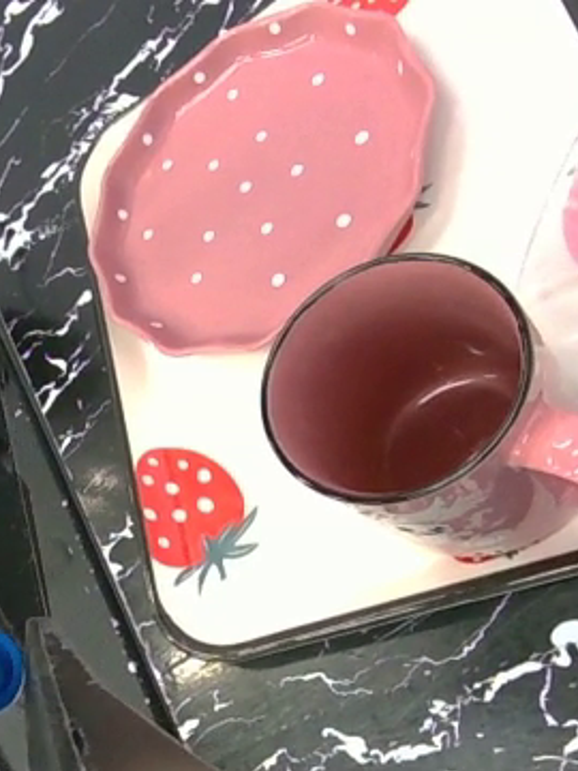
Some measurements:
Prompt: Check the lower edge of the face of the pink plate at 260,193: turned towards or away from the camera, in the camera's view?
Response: Towards.

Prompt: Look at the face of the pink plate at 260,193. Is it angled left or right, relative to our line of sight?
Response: Left.

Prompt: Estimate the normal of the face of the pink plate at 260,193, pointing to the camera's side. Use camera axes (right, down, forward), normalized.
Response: [-0.42, -0.31, -0.85]

